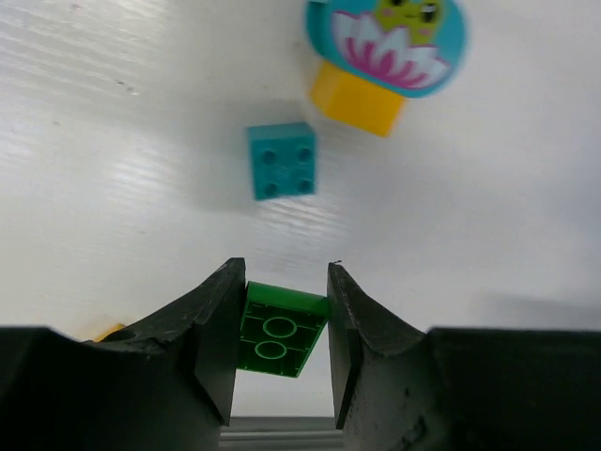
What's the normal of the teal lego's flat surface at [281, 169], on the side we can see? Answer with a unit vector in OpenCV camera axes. [0.22, 0.51, -0.83]
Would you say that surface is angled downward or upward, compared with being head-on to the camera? Downward.
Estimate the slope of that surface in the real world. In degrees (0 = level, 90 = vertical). 1 degree.
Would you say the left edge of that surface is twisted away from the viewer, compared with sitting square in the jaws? Nope.
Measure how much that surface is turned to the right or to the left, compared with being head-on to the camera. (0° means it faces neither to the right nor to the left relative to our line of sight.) 11 degrees to the right.
